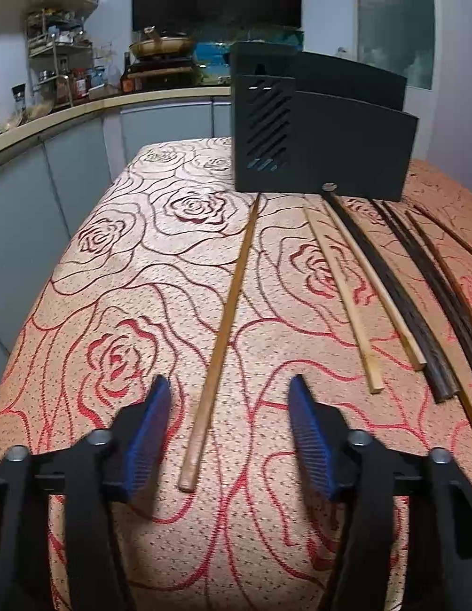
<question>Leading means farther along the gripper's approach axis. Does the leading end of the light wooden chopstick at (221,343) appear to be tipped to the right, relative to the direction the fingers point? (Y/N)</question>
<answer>Y</answer>
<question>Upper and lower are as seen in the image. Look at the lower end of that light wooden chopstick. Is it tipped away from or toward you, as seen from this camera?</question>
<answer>Toward.</answer>
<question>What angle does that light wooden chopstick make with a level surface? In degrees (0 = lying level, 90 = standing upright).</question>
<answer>0°.</answer>
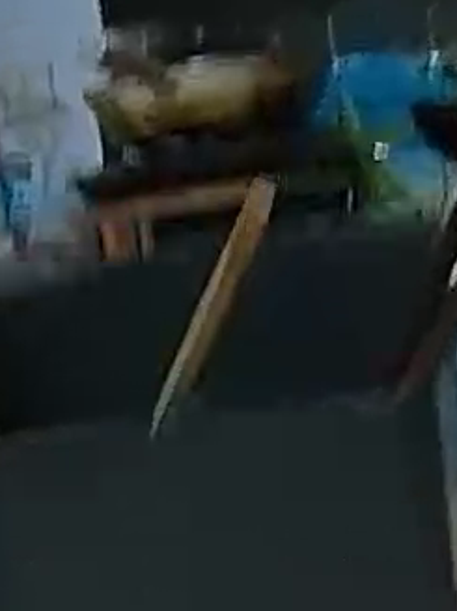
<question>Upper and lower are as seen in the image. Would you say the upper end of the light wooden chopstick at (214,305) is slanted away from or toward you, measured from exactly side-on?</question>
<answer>Toward.</answer>
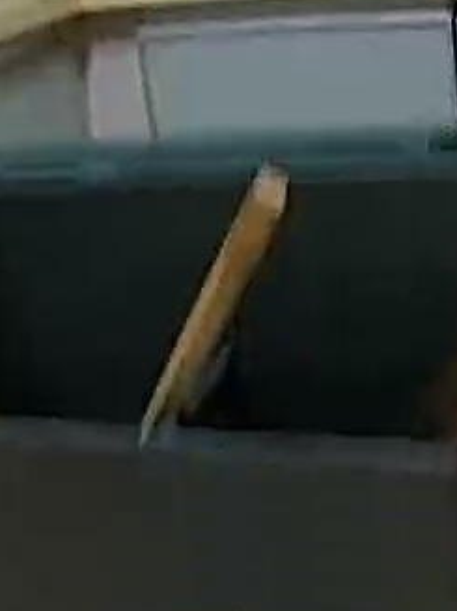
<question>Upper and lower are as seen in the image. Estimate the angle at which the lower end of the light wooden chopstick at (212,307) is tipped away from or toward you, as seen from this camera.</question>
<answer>46° away.</answer>
